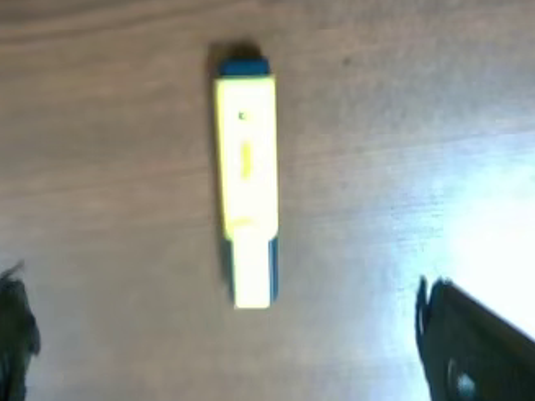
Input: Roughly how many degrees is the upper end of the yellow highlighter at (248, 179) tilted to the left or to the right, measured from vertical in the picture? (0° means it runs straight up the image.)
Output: left by 3 degrees
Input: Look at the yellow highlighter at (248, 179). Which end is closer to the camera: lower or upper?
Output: upper
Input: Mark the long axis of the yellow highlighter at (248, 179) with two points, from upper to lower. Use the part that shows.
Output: (243, 57) and (254, 308)
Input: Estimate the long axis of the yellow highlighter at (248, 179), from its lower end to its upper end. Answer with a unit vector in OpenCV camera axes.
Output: (-0.03, -0.93, -0.37)
